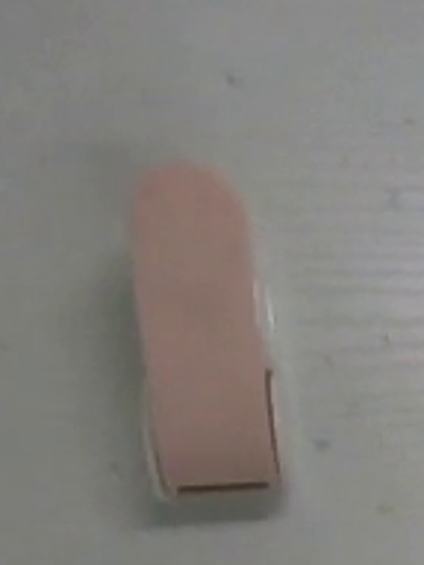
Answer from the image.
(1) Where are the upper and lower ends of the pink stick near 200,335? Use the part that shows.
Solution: 180,162 and 219,497
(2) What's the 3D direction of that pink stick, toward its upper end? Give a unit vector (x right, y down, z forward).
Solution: x=-0.05, y=-1.00, z=0.08
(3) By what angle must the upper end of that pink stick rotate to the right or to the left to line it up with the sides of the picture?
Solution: Turn it right by 7 degrees
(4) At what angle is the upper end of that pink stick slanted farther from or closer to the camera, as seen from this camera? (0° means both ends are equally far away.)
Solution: Farther by 3 degrees
